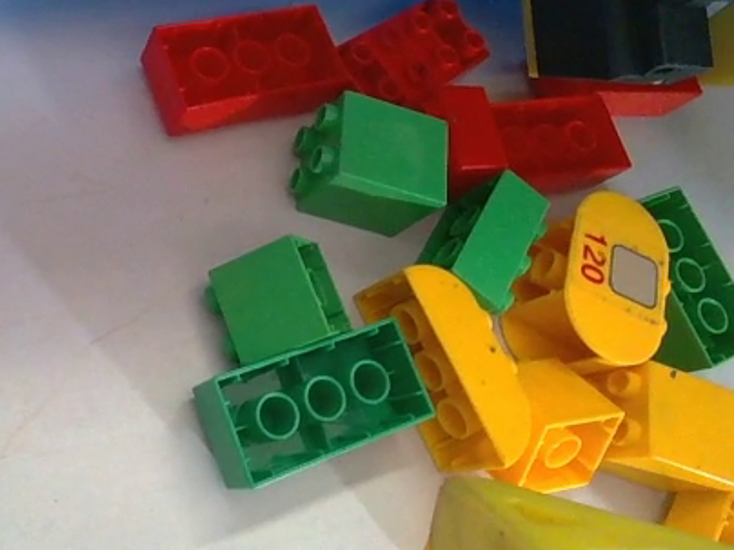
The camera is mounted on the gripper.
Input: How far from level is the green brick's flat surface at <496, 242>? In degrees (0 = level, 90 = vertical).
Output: 1 deg
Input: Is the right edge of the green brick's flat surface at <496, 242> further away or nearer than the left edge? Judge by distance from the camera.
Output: further away
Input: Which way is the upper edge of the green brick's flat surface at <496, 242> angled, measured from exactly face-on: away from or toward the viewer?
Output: away
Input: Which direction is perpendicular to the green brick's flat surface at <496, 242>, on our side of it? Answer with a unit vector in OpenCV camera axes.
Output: x=0.49, y=-0.31, z=-0.82
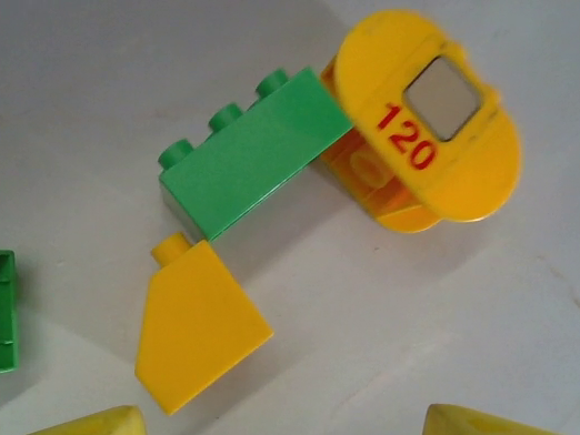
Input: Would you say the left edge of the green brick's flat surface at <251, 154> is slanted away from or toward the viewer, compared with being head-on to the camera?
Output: toward
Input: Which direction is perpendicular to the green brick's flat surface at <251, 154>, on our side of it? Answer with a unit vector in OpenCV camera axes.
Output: x=0.24, y=-0.15, z=-0.96
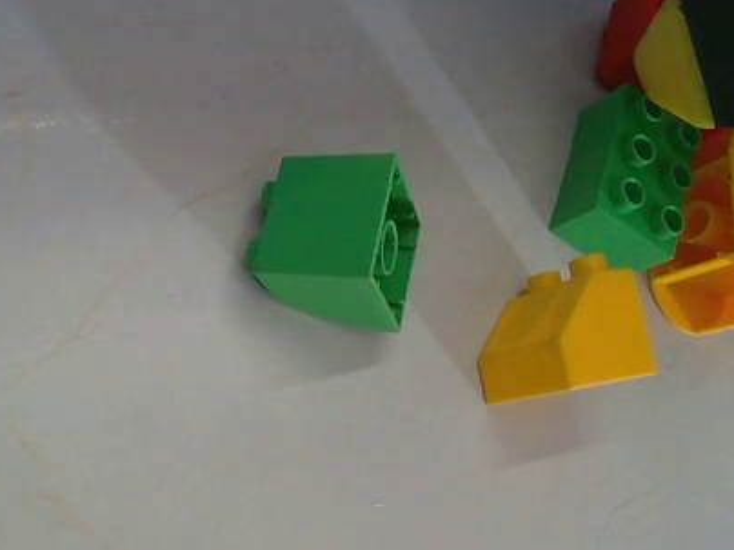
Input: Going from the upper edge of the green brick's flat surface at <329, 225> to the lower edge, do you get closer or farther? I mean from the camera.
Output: closer
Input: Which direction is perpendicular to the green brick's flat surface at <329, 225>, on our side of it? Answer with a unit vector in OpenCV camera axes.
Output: x=-0.28, y=-0.44, z=-0.86
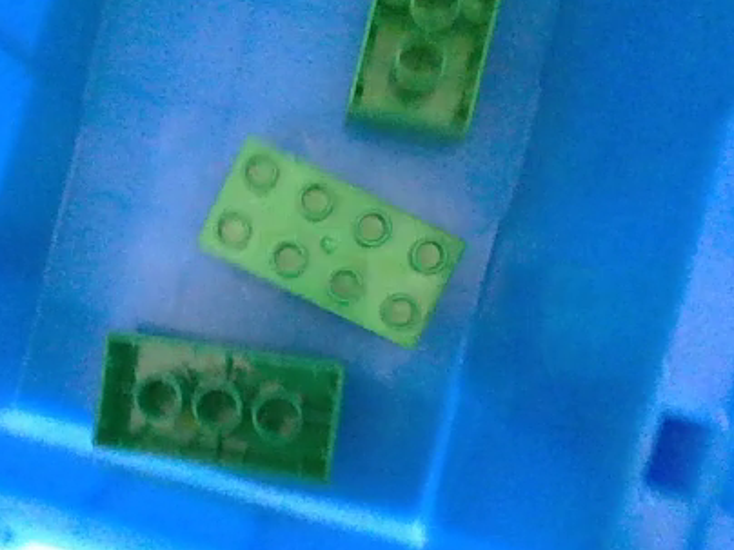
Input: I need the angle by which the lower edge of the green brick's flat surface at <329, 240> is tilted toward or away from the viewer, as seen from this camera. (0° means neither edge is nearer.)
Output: 4 deg toward
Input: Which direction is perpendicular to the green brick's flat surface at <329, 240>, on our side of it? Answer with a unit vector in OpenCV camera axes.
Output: x=0.02, y=-0.03, z=-1.00
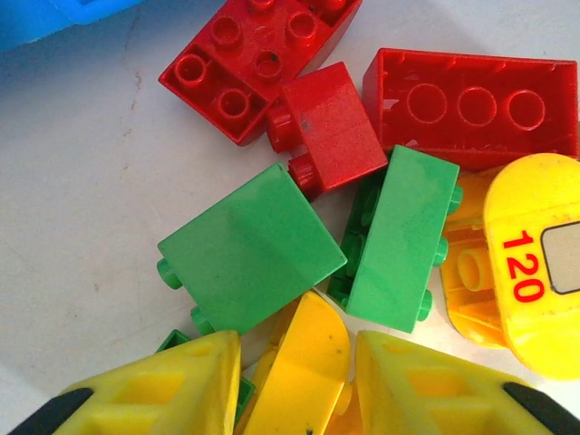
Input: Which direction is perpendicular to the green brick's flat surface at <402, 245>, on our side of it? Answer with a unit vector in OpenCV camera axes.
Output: x=0.07, y=-0.06, z=-1.00
